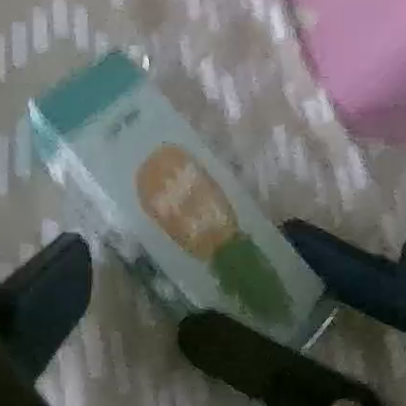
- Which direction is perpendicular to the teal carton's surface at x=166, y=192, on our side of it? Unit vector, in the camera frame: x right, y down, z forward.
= x=0.55, y=-0.35, z=-0.76
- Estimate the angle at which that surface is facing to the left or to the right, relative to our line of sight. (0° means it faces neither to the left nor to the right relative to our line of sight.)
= 33 deg to the right.
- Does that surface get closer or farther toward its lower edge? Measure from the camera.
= Closer.
